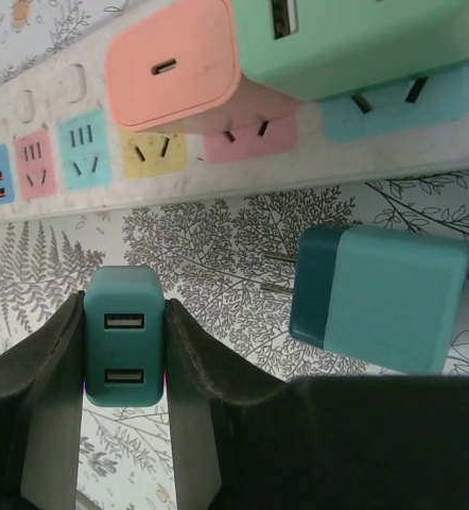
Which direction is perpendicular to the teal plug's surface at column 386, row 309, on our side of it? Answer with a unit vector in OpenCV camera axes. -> [-0.47, 0.18, -0.86]
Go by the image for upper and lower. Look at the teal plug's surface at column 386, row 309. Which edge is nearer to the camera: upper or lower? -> Upper
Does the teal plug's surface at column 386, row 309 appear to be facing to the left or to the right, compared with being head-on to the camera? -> Left
